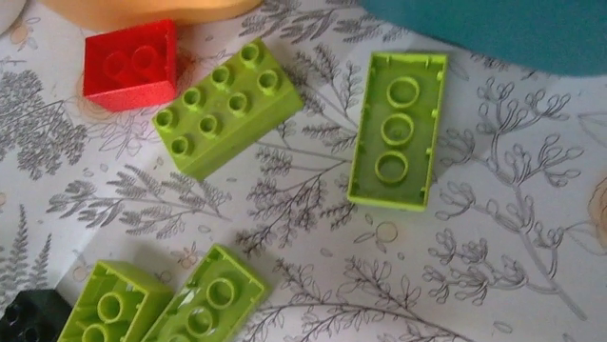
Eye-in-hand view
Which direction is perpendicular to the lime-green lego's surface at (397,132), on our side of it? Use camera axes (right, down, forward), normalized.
(-0.22, -0.24, -0.94)

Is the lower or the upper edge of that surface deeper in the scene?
upper

